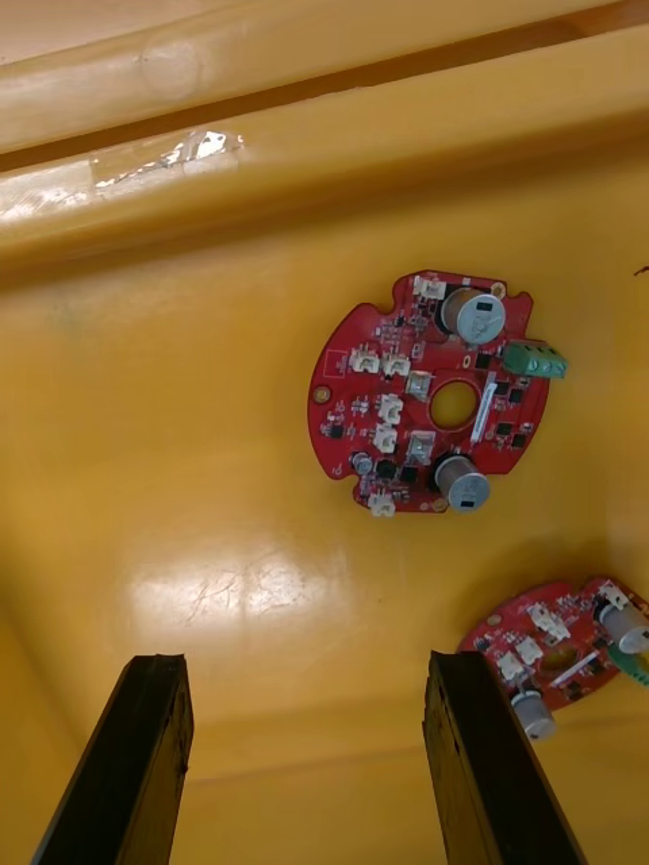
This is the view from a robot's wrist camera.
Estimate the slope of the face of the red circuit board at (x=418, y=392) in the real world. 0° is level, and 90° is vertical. 10 degrees
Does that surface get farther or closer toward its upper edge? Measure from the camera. Closer
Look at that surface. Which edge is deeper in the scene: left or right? The right edge
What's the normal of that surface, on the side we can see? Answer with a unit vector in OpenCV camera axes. x=0.20, y=0.40, z=-0.90
